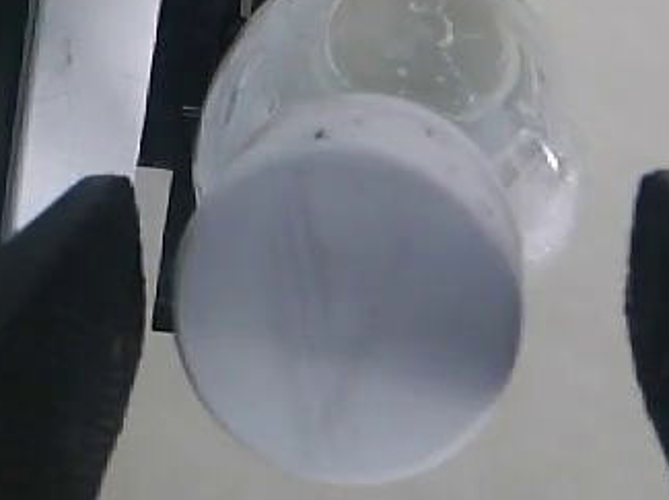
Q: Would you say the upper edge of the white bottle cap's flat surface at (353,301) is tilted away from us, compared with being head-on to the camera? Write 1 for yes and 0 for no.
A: 0
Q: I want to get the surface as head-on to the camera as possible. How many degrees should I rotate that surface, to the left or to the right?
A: Turn it right by 5 deg
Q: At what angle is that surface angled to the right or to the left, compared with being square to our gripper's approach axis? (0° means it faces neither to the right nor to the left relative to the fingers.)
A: Left by 5 deg
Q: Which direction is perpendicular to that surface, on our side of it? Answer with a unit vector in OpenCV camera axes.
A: x=-0.10, y=0.31, z=-0.95
